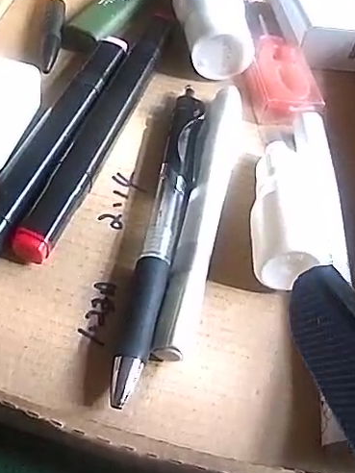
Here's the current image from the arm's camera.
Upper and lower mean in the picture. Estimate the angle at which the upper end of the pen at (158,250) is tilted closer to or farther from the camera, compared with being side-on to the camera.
35 degrees farther

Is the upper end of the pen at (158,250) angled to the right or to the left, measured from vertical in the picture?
right

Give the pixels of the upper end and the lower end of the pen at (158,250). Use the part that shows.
(193,89) and (116,408)

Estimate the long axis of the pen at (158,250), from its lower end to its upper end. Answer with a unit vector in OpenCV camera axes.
x=0.17, y=-0.81, z=0.56

